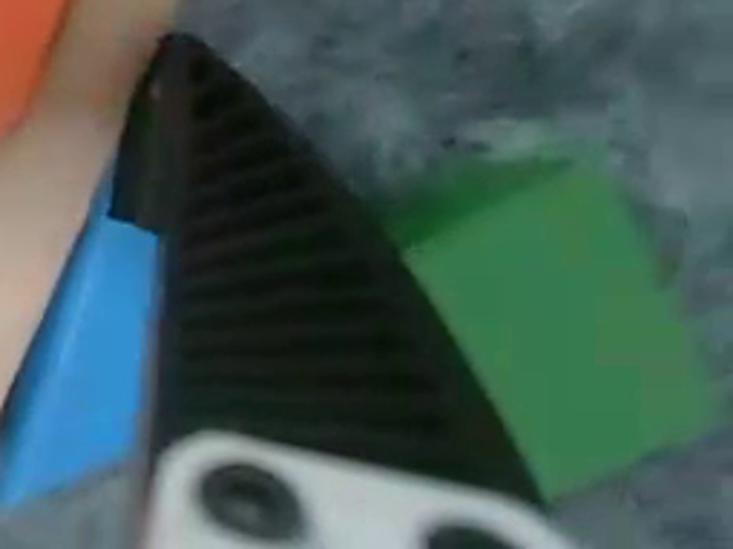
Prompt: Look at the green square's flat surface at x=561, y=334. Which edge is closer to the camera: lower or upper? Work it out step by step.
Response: Normal (right, down, forward): x=0.37, y=0.47, z=-0.80
Result: the upper edge

